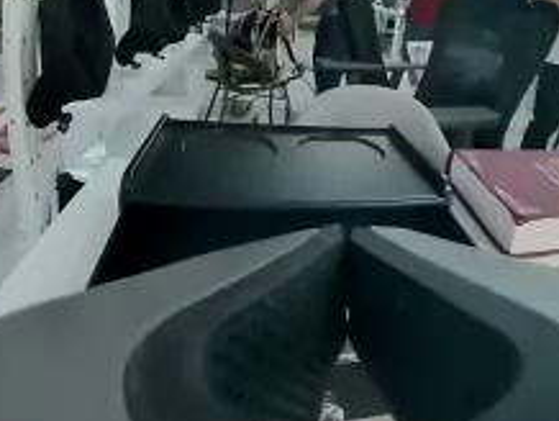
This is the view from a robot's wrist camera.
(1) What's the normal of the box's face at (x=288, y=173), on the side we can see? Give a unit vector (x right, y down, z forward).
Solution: x=0.06, y=-0.81, z=-0.59
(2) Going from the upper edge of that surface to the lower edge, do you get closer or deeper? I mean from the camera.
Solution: Closer
